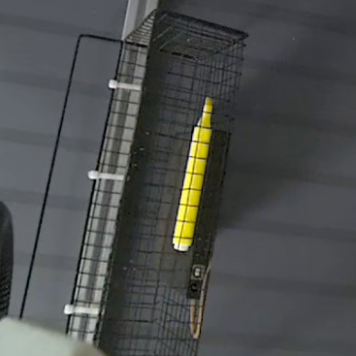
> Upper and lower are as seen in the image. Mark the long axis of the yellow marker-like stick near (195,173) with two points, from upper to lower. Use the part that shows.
(209,98) and (180,251)
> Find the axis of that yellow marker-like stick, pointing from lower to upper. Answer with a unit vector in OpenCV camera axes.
[0.18, -0.98, 0.06]
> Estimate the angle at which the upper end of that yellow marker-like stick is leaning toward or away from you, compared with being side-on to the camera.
away by 4°
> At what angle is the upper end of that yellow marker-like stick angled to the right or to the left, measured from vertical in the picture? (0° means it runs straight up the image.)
right by 11°
